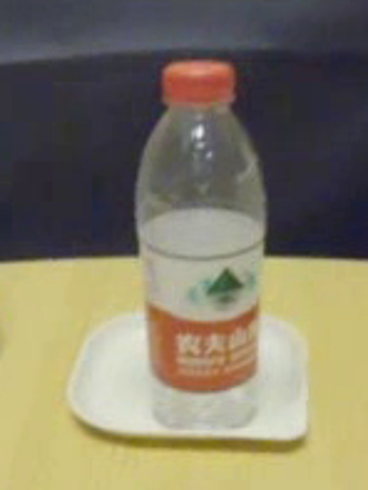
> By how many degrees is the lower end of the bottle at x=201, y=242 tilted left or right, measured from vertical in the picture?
1 degree right
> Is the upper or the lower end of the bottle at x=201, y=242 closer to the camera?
The upper end
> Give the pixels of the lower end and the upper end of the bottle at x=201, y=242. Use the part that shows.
x=205, y=428 and x=196, y=61
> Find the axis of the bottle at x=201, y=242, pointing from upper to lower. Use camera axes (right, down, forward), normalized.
[0.03, 0.95, 0.31]
